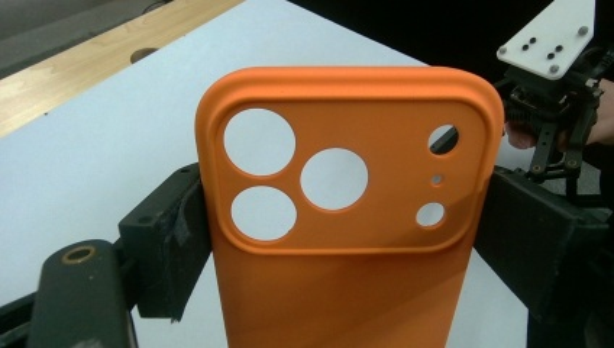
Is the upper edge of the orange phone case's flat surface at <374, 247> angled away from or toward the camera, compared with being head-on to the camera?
toward the camera
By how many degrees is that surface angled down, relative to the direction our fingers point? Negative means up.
5
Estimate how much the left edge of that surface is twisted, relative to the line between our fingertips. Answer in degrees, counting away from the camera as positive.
0
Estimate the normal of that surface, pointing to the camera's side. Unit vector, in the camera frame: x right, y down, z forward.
x=0.00, y=0.38, z=-0.92
